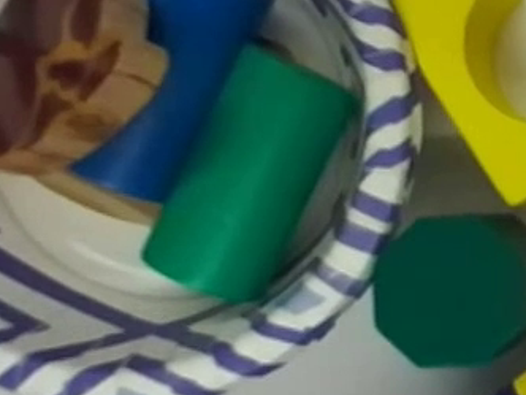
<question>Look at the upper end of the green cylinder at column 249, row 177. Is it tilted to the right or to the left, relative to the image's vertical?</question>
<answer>right</answer>
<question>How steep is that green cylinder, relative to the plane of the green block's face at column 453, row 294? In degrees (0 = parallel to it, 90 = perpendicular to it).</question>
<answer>4°</answer>
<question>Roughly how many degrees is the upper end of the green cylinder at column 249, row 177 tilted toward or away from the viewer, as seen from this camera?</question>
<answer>7° toward</answer>
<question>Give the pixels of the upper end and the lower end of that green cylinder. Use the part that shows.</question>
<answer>column 302, row 67 and column 194, row 290</answer>
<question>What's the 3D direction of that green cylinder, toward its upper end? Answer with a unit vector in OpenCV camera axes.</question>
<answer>x=0.41, y=-0.90, z=-0.12</answer>
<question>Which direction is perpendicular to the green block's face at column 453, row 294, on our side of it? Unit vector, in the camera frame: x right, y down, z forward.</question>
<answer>x=-0.42, y=0.01, z=-0.91</answer>
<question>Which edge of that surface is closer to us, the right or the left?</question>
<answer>right</answer>
